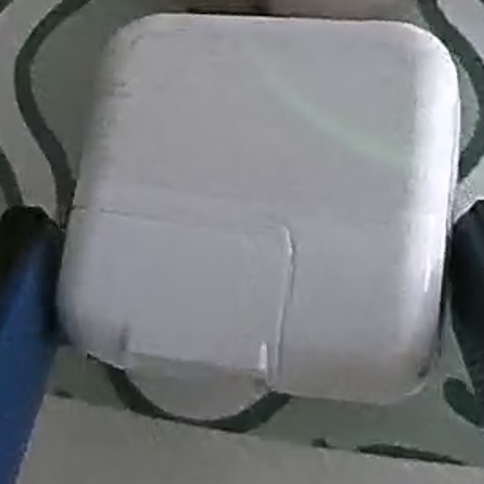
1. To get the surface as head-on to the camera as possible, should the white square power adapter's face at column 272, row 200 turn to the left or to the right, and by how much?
Turn it right by 1°
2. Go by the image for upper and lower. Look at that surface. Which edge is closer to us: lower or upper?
Lower
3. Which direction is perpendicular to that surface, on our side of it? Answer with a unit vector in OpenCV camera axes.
[-0.05, -0.14, -0.99]
